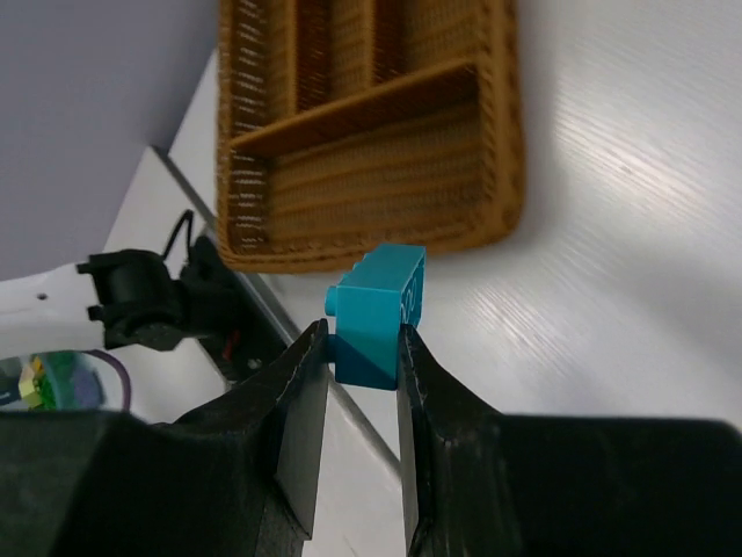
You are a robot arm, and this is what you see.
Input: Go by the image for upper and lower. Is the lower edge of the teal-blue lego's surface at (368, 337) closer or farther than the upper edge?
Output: farther
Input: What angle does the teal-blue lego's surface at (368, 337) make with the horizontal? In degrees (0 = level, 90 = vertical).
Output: 32 degrees
